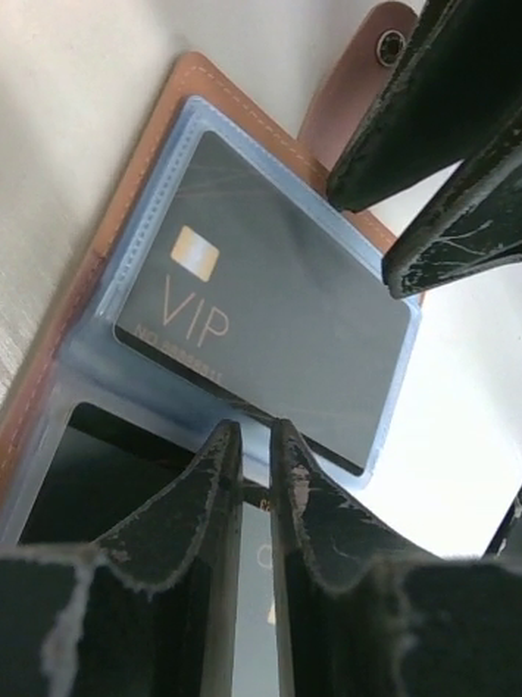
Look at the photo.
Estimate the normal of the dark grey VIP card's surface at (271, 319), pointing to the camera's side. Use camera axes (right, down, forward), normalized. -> x=0.64, y=-0.04, z=-0.77
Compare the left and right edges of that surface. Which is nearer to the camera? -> The left edge
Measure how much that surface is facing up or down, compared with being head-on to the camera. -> Up by 6°
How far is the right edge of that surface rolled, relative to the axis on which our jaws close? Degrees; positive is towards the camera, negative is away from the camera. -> -40
